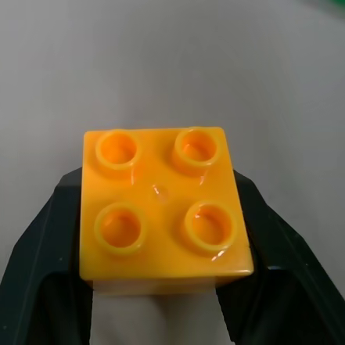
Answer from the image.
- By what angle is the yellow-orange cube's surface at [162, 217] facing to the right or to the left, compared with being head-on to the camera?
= right by 6°
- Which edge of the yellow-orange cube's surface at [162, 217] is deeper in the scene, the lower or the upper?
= upper
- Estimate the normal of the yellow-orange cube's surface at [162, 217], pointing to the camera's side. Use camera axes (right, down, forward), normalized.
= (0.12, -0.44, -0.89)
